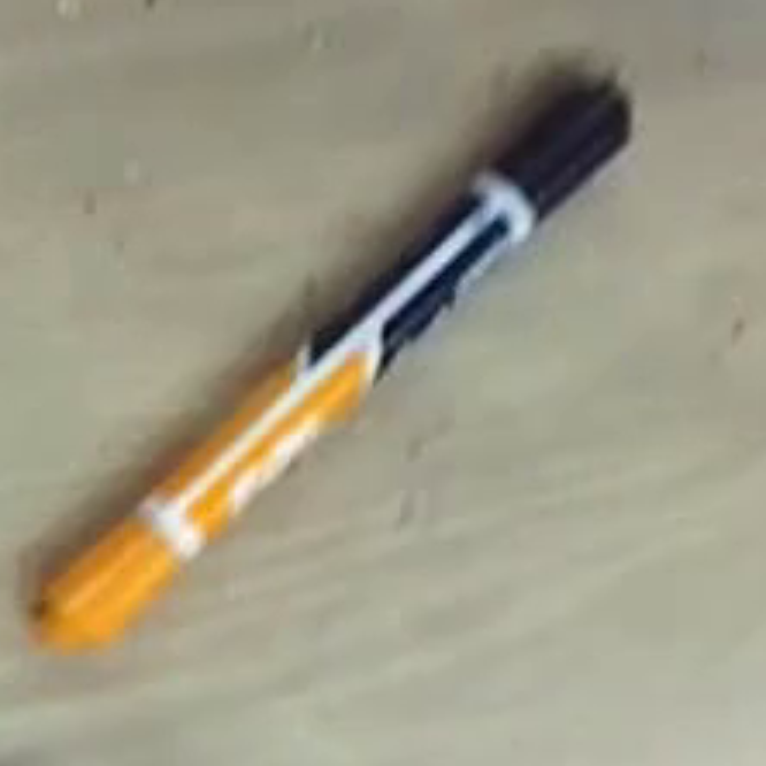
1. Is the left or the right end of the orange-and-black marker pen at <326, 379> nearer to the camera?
Left.
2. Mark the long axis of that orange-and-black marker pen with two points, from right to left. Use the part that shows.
<627, 96> and <45, 642>
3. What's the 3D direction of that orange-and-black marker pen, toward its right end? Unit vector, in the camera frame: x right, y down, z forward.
[0.70, -0.67, 0.26]
